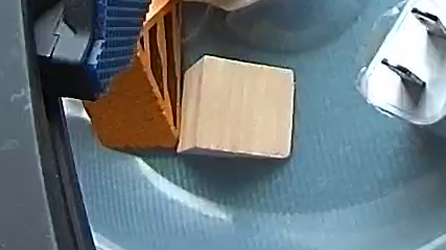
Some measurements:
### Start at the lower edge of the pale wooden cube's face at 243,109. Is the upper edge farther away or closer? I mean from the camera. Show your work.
Normal (right, down, forward): [0.10, -0.13, -0.99]
Result: farther away

